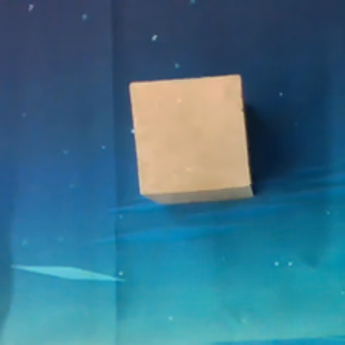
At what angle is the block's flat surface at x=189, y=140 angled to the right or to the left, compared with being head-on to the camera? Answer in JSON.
{"direction": "left", "degrees": 6}
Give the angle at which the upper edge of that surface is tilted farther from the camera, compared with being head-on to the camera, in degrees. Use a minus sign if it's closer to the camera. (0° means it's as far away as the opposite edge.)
6
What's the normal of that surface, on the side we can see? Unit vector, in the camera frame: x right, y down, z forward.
x=-0.13, y=-0.07, z=-0.99
